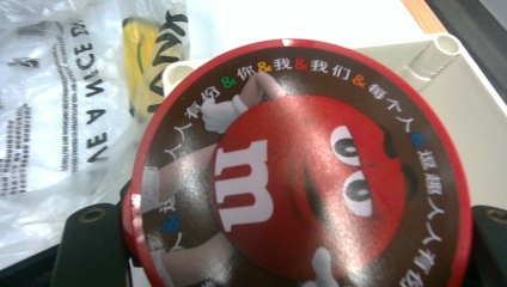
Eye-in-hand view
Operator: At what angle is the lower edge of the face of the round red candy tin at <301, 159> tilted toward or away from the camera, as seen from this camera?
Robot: 12 degrees toward the camera.
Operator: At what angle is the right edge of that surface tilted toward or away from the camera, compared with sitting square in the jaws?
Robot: 1 degree toward the camera.
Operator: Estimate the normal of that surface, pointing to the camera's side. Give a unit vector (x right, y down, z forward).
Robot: [0.00, -0.27, -0.96]
